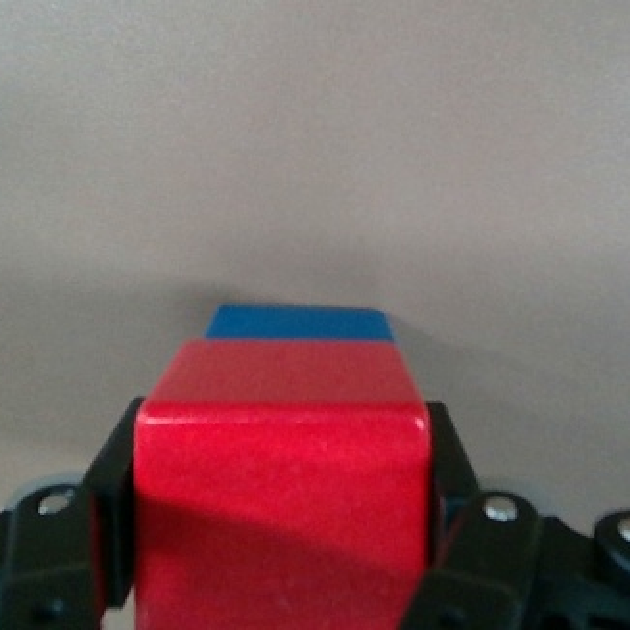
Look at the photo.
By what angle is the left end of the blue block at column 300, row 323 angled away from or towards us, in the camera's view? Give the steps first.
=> Ends: left column 207, row 321; right column 392, row 325
Axis, right to left (right, down, forward): [-1.00, -0.02, -0.07]
Result: 3 deg towards us.
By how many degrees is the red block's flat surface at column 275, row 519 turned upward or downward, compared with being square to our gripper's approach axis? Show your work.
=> Normal (right, down, forward): [0.03, 0.26, -0.97]
Fingers: [0.03, -0.30, 0.95]
Result: 2 deg upward.
